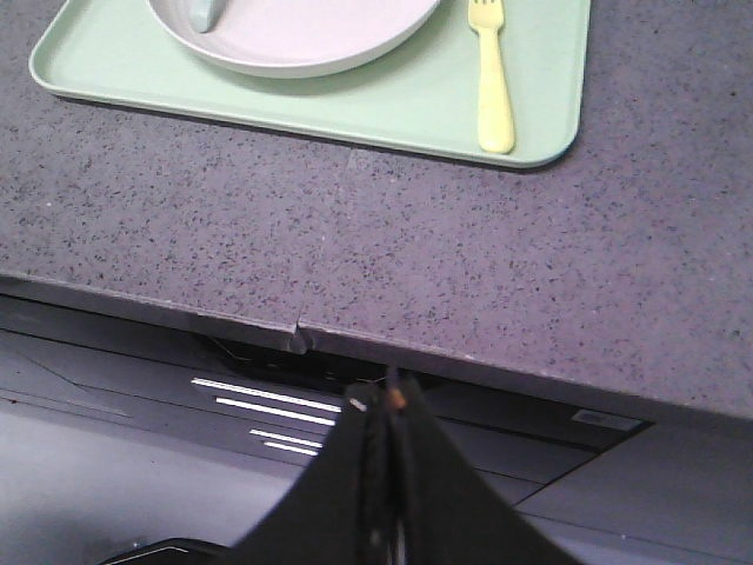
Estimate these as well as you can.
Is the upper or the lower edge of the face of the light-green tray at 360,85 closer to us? the lower edge
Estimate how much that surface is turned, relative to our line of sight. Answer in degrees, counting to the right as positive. -5
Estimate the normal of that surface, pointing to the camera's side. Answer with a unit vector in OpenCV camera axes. (-0.04, -0.44, -0.90)
